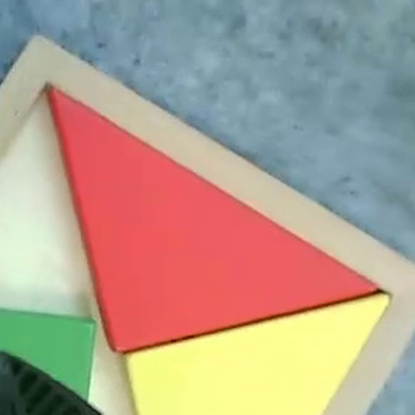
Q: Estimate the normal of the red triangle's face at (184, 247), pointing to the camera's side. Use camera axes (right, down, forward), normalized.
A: (0.28, -0.08, -0.96)
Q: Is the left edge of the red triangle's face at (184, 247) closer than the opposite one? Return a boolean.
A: True
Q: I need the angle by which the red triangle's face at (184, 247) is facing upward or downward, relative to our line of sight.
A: Up by 1°
